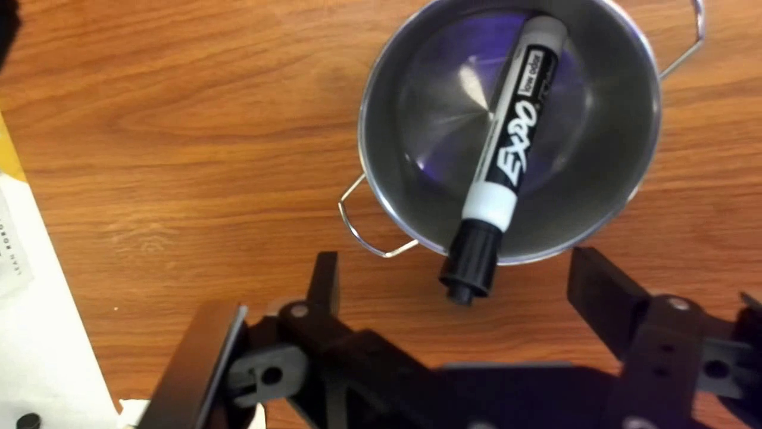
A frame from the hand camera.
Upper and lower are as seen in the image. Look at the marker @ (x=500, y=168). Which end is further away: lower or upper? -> Upper
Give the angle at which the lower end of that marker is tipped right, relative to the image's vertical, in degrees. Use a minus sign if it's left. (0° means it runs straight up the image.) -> -18
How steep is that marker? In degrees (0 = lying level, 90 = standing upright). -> 39°
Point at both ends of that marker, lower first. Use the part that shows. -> (x=457, y=303) and (x=549, y=16)
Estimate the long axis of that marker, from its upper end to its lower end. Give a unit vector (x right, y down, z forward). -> (-0.36, 0.88, -0.32)
